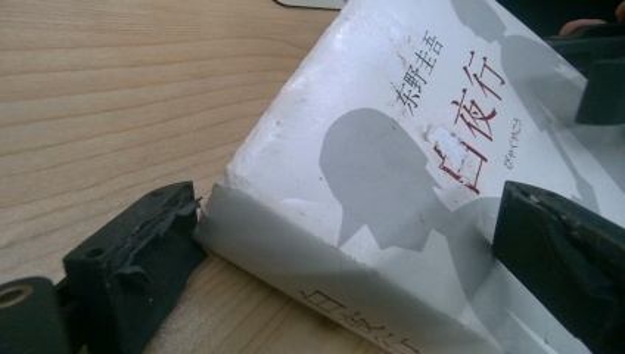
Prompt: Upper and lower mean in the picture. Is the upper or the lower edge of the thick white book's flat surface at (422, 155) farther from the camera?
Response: upper

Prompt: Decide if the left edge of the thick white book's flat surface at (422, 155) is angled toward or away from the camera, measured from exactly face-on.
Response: toward

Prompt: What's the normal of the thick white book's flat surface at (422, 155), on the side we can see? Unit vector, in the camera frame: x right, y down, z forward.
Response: [0.40, -0.30, -0.87]

